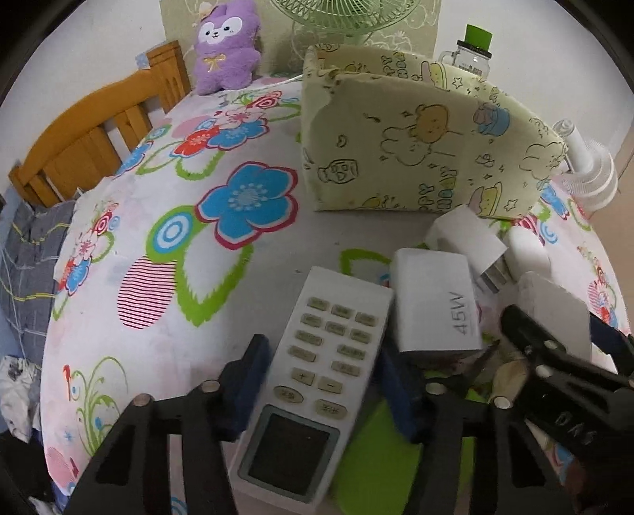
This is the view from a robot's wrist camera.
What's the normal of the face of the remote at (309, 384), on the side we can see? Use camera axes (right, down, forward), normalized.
(0.00, -0.57, -0.82)
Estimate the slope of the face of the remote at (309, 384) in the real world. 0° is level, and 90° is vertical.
2 degrees
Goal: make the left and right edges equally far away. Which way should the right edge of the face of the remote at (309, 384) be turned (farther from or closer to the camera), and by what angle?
Turn it farther from the camera by 2 degrees
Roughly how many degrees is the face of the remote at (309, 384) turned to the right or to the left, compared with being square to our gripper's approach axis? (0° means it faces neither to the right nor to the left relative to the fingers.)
Left by 1 degree
